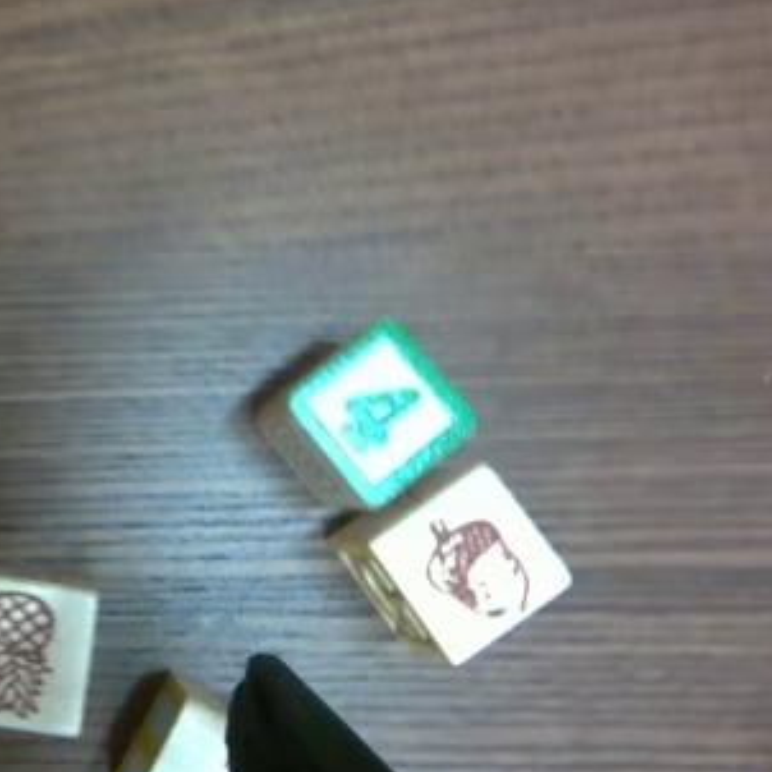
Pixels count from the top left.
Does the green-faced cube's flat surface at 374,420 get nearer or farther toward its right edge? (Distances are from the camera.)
Farther

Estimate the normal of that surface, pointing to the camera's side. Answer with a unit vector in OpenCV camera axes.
x=0.31, y=-0.15, z=-0.94

